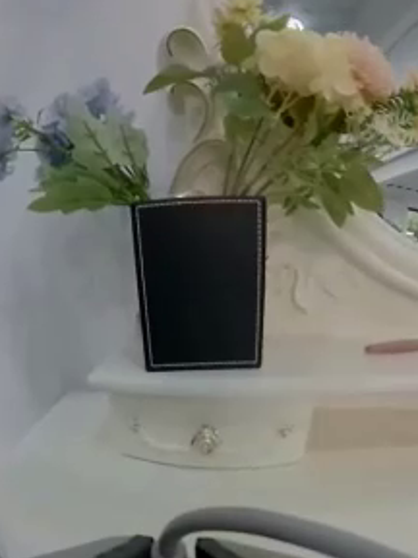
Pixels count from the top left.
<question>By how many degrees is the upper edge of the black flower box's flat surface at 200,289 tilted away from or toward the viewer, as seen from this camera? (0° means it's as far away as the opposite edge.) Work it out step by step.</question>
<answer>Normal (right, down, forward): [0.06, 0.09, -0.99]
Result: 7 degrees toward the viewer.</answer>
